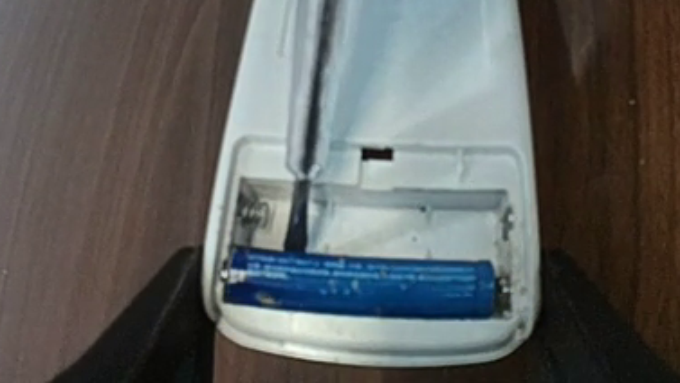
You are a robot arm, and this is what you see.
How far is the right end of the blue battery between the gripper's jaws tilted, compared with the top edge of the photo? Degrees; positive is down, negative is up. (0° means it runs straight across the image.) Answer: 3
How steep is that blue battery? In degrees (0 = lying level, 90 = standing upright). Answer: 36°
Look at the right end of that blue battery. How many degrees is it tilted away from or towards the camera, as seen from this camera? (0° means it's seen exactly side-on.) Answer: Towards by 1°
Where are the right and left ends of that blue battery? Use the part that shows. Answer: (497, 290) and (225, 275)
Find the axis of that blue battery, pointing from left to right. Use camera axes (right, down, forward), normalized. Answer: [1.00, 0.06, -0.07]
